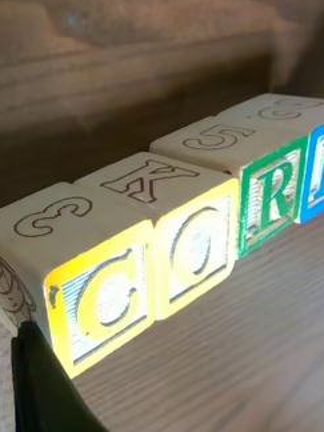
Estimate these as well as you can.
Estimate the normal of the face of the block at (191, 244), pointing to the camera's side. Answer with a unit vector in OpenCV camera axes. x=0.75, y=0.29, z=-0.59
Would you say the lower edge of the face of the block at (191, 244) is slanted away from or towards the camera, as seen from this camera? away from the camera
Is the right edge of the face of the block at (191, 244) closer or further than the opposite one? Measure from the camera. further
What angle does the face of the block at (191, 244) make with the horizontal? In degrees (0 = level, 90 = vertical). 2°
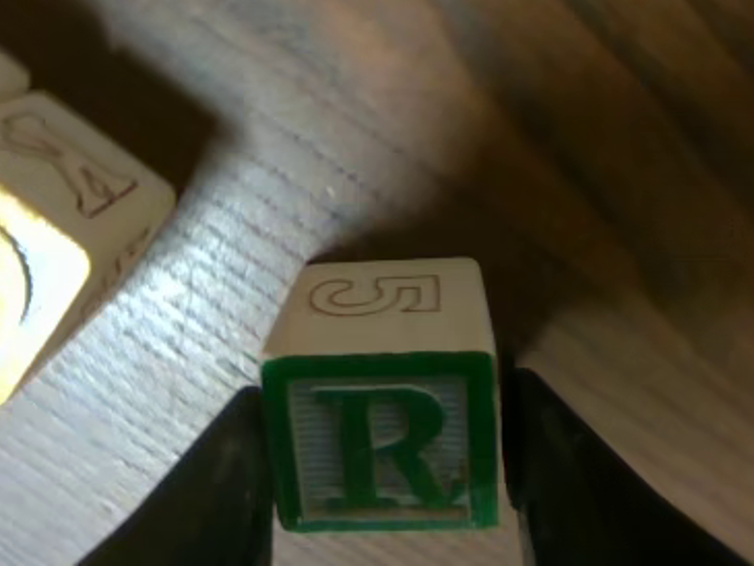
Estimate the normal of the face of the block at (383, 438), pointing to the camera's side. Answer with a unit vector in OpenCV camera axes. x=-0.01, y=0.36, z=-0.93
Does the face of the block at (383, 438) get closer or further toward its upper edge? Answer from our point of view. closer
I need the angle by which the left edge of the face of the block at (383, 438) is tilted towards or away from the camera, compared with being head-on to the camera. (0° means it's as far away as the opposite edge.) 0°
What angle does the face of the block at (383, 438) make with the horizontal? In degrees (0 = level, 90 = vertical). 4°
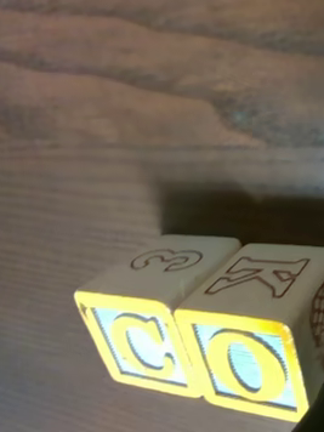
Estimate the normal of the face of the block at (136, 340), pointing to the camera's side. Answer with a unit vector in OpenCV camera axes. x=-0.66, y=0.41, z=-0.63
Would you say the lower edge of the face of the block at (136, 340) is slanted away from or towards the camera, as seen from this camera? away from the camera
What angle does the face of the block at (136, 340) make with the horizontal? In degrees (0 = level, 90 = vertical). 1°
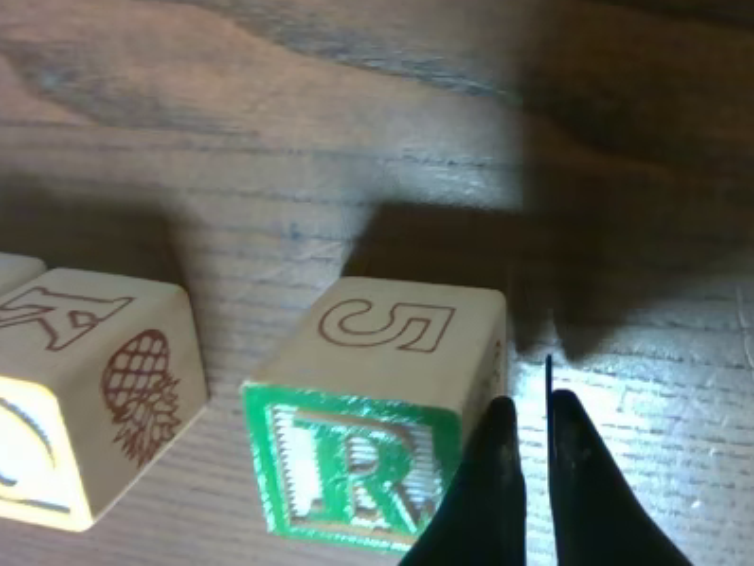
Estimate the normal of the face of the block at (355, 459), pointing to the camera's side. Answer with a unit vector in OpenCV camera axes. x=-0.38, y=0.45, z=-0.81
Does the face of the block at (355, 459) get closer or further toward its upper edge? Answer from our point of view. closer
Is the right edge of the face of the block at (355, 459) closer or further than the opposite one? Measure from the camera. closer
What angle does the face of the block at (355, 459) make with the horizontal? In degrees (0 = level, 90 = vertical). 1°
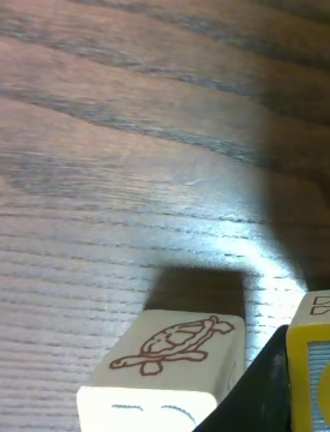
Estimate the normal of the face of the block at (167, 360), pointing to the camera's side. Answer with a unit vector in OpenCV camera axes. x=-0.05, y=-0.94, z=-0.35
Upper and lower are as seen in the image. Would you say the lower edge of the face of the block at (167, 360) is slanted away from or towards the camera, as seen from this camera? towards the camera
